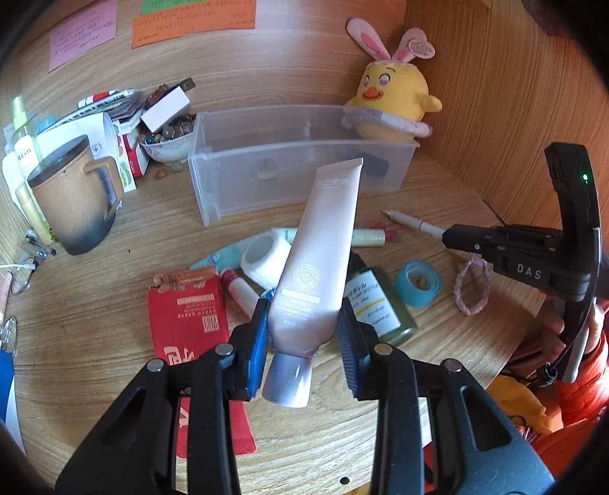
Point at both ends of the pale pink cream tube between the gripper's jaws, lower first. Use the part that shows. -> 279,404 and 341,153
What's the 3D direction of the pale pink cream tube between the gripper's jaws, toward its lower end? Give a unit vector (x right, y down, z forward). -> [-0.24, 0.85, -0.47]
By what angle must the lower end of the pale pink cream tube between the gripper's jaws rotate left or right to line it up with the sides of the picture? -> turn it 14 degrees right
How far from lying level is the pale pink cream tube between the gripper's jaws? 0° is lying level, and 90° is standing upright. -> 14 degrees
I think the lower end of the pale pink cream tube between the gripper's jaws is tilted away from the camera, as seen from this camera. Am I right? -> no
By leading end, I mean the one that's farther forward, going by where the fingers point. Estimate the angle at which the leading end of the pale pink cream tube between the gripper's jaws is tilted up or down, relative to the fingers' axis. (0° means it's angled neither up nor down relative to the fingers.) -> 45 degrees up
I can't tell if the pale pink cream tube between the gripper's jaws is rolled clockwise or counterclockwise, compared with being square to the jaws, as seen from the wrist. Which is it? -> clockwise
